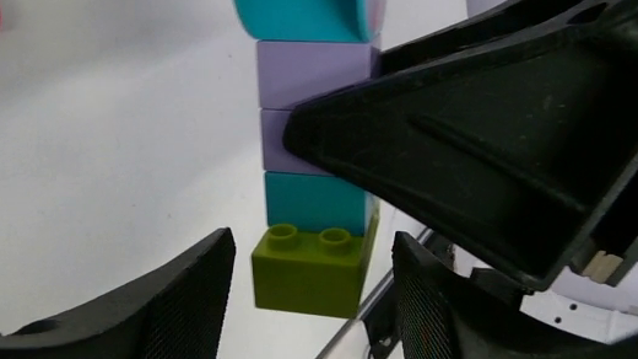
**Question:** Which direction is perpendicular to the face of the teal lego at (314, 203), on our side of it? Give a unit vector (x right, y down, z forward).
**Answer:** x=-0.24, y=0.43, z=-0.87

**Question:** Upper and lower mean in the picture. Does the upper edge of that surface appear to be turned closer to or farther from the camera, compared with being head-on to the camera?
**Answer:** closer

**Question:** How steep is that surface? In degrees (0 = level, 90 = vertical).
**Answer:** 64°

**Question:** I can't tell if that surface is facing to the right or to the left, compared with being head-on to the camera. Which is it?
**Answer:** left

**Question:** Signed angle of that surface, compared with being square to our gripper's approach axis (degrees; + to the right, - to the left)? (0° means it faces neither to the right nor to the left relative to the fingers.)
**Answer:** -13

